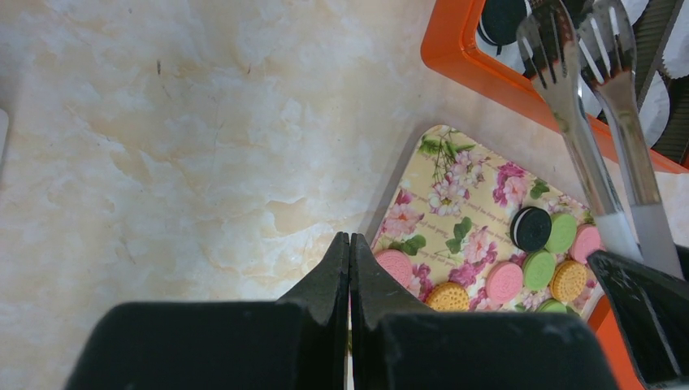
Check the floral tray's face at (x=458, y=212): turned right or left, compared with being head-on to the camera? Right.
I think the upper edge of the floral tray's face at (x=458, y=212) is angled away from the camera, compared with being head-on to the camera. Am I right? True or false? False.
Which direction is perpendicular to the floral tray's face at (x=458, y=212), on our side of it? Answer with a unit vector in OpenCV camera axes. (0.33, 0.18, -0.93)
